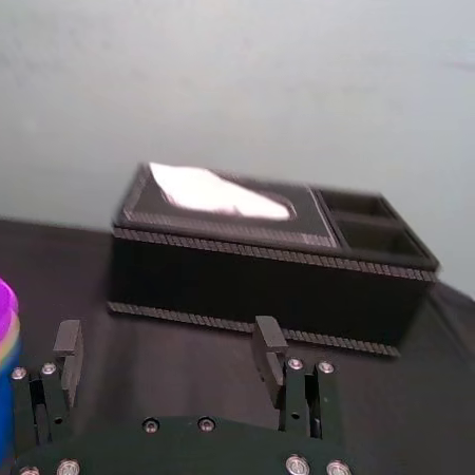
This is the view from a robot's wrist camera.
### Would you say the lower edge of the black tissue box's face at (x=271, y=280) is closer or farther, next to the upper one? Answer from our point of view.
farther

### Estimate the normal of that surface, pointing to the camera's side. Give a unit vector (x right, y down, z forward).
x=0.02, y=0.50, z=-0.87

